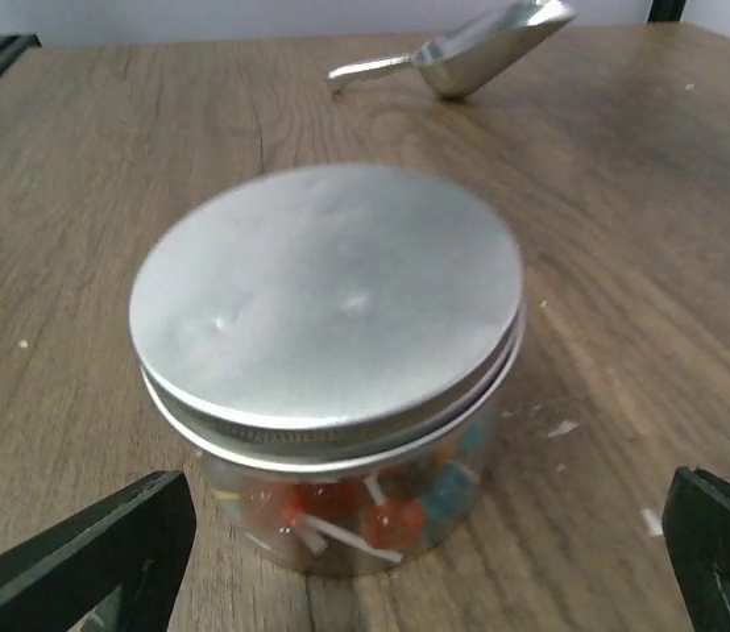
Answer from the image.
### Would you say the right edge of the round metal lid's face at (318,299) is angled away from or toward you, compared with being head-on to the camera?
toward me

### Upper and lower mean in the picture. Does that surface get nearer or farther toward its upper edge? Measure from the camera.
farther

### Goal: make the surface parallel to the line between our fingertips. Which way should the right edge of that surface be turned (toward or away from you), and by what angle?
turn it 1 degree toward me

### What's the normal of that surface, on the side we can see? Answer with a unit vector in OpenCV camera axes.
[-0.07, -0.68, -0.73]

